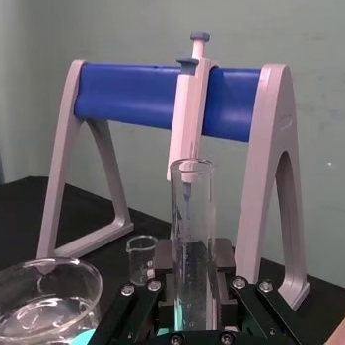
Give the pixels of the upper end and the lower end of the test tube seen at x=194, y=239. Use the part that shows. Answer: x=192, y=158 and x=197, y=330
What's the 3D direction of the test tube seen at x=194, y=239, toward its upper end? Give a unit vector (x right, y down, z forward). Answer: (-0.03, -0.98, -0.21)
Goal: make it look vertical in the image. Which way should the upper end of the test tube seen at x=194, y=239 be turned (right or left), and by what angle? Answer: turn it 2° right
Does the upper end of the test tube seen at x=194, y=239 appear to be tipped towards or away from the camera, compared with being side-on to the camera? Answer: towards
